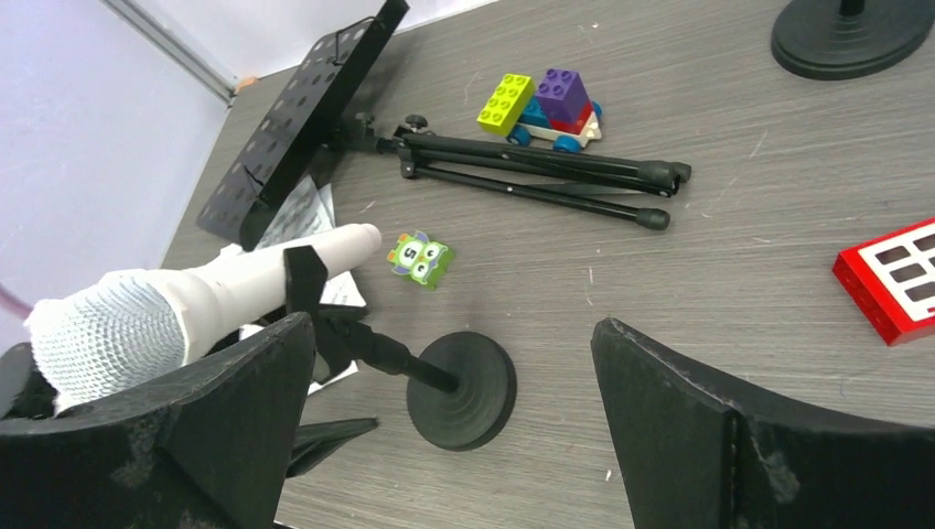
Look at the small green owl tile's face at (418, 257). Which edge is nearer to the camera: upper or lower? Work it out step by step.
Normal (right, down, forward): x=-0.43, y=-0.41, z=-0.80
Result: lower
